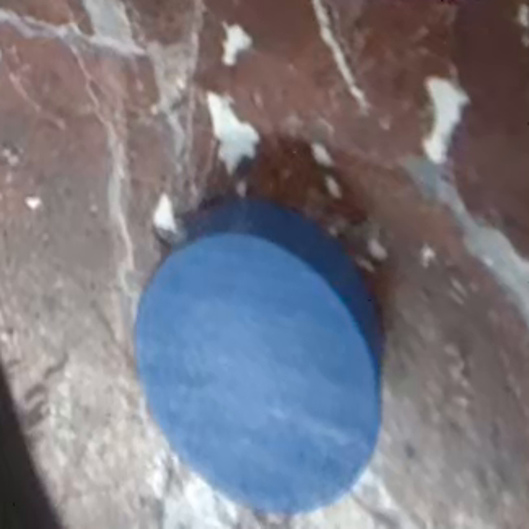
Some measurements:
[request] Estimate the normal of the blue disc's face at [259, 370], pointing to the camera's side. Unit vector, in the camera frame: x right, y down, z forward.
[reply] x=-0.14, y=0.29, z=-0.95
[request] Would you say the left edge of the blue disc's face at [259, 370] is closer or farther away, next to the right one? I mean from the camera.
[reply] farther away
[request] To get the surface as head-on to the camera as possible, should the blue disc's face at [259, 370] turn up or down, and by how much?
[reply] turn it 21° up
